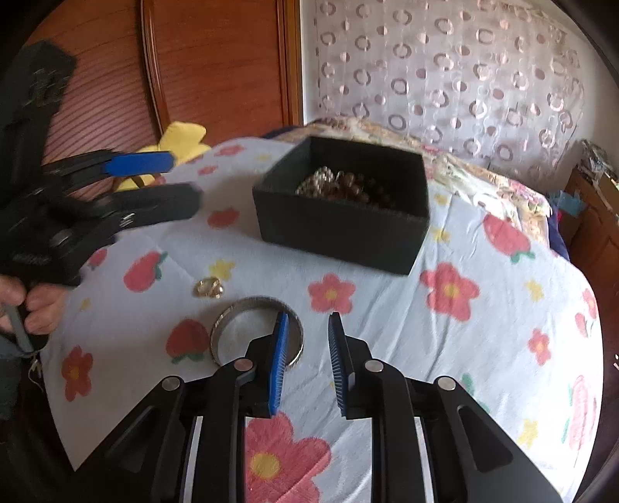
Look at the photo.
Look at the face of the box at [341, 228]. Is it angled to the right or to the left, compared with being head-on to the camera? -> To the left
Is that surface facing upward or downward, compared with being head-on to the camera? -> Downward
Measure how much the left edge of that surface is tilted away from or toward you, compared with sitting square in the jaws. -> 20° away from me
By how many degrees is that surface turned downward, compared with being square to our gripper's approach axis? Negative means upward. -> 35
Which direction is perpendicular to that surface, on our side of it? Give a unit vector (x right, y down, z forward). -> (-0.34, 0.69, -0.64)
